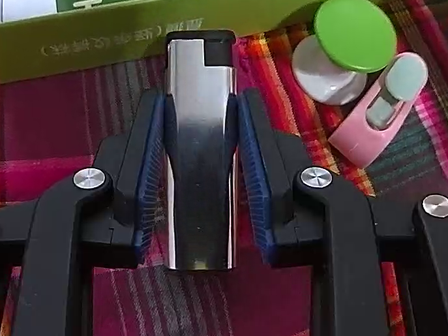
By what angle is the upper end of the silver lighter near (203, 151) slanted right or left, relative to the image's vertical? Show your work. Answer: Ends: upper (201, 31); lower (204, 270)
Result: 1 deg left.
